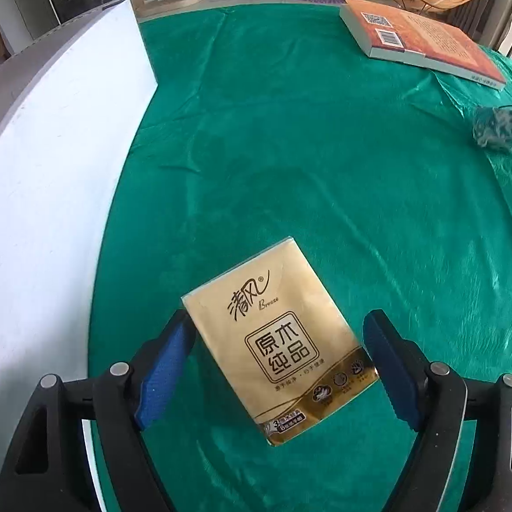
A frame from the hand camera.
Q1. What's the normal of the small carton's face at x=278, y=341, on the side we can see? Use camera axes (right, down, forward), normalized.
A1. x=-0.06, y=-0.32, z=-0.95

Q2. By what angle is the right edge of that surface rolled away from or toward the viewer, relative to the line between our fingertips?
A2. 0°

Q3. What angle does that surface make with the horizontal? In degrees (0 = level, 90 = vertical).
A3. 1°

